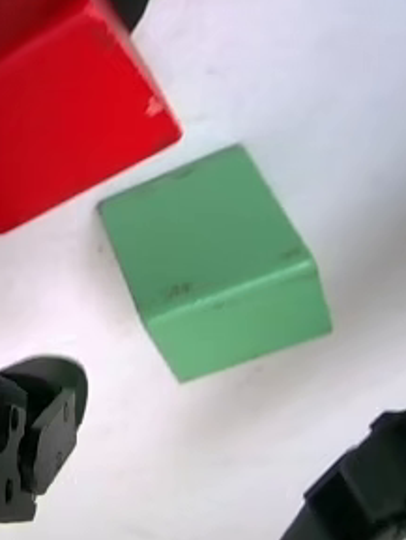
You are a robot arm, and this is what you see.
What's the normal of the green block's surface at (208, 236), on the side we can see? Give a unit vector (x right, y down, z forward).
[-0.15, -0.48, -0.86]

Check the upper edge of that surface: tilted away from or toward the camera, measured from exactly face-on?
away

